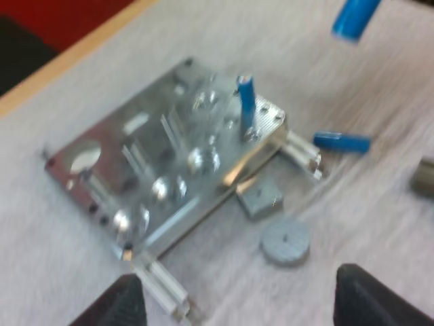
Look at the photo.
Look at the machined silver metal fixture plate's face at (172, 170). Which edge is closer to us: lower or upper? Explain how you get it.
Normal (right, down, forward): [-0.17, -0.56, -0.81]
Result: lower
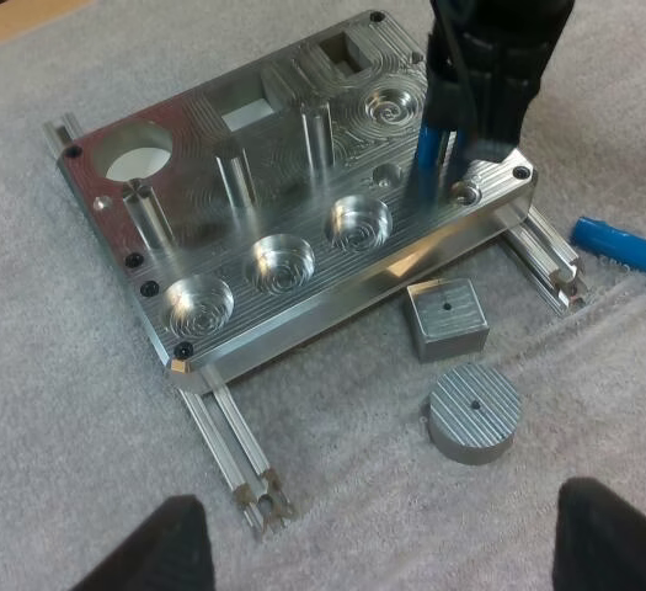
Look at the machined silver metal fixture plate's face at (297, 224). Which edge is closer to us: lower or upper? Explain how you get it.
Normal (right, down, forward): [-0.06, -0.49, -0.87]
Result: lower
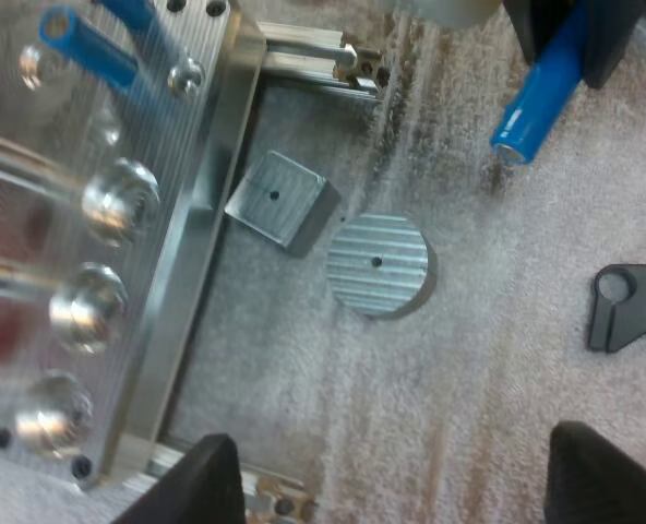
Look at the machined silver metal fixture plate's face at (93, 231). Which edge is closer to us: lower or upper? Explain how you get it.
Normal (right, down, forward): [-0.29, -0.17, -0.94]
Result: lower
